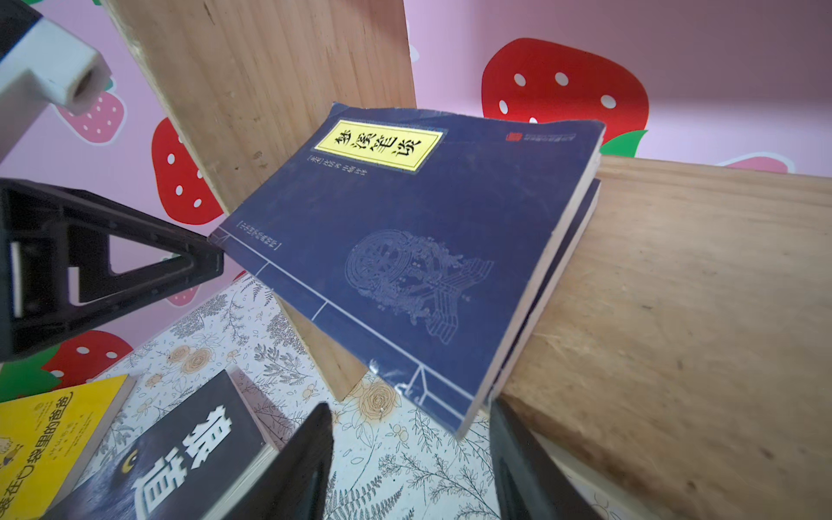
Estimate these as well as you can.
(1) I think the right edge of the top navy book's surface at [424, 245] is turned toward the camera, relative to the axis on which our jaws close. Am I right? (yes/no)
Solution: Yes.
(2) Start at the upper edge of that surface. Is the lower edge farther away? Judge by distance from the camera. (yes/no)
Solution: No.
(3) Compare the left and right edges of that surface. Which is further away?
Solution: Left.
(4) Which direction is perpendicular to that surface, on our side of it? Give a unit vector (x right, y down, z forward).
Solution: x=-0.32, y=-0.57, z=-0.76
